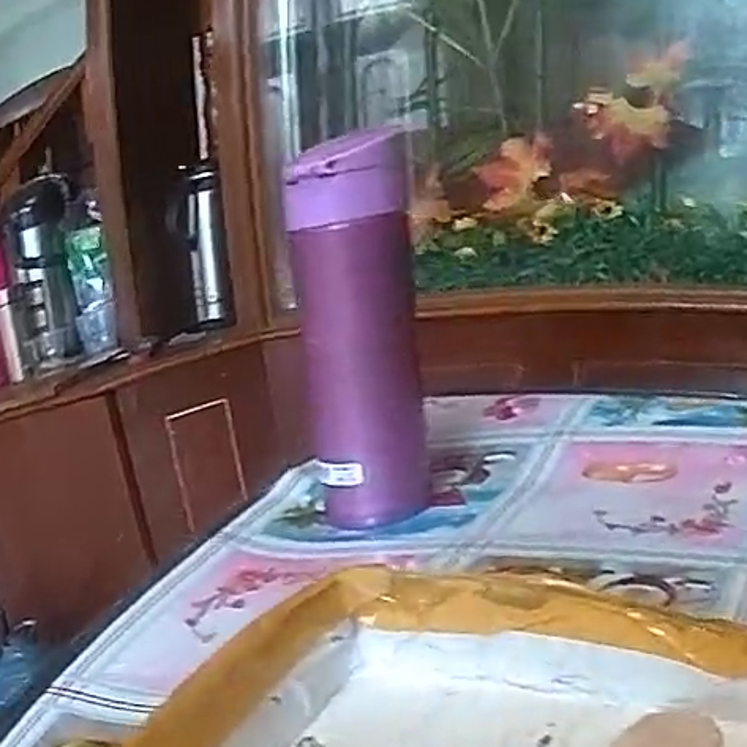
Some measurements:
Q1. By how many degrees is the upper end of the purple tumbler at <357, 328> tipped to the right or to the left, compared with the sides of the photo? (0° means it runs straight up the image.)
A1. left by 5°

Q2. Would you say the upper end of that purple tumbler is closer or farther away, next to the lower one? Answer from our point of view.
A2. closer

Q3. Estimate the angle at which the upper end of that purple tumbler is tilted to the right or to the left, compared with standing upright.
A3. 0°

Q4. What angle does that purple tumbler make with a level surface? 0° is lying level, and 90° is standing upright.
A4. 89°

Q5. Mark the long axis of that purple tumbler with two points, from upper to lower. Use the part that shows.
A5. <344, 134> and <381, 525>

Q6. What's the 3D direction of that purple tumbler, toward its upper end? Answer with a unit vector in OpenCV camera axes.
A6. [-0.14, -0.97, -0.19]

